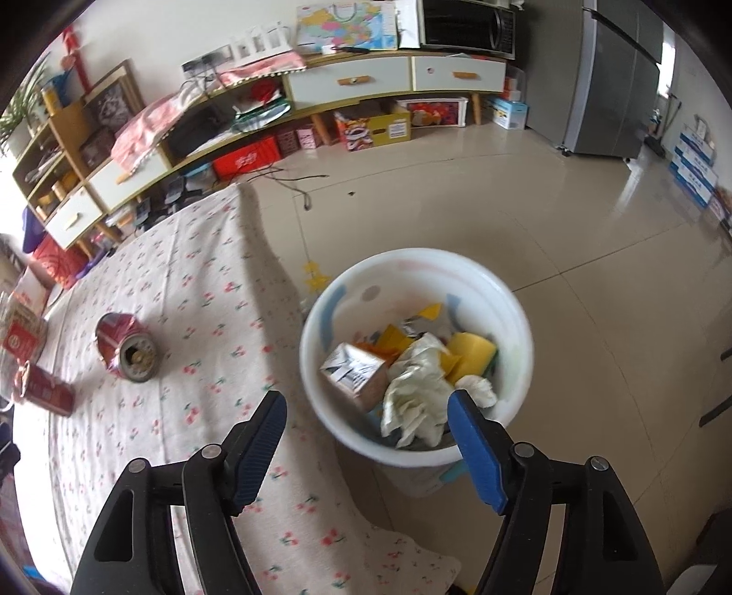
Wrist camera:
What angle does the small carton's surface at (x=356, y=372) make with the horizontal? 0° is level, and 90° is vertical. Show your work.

Normal (right, down, forward): x=-0.32, y=-0.72, z=-0.62
Up: x=-0.10, y=-0.56, z=-0.82
Result: 19°

